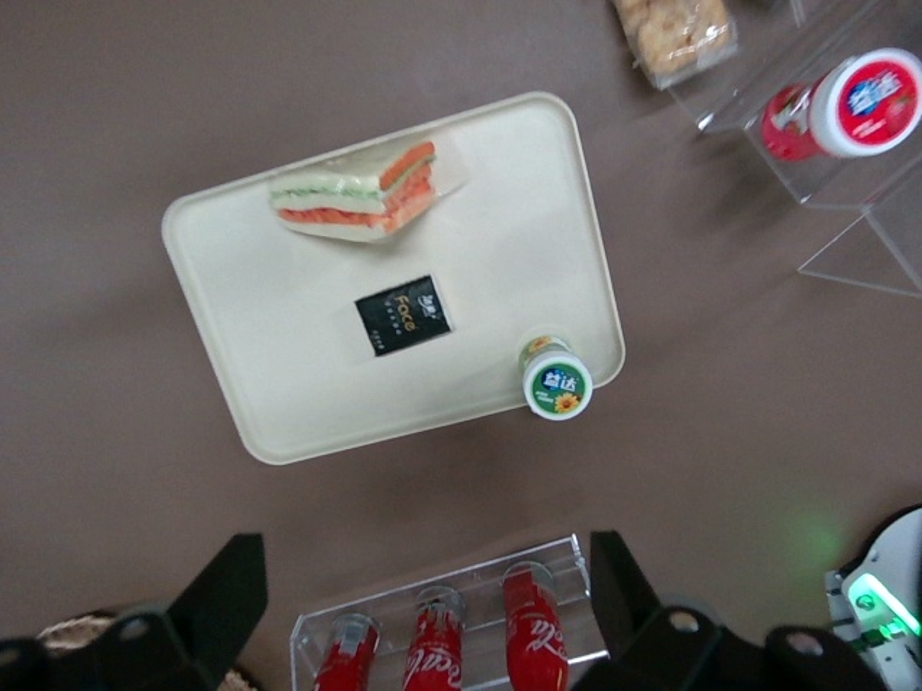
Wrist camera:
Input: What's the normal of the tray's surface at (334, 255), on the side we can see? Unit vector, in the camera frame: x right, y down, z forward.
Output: x=-0.04, y=0.24, z=-0.97
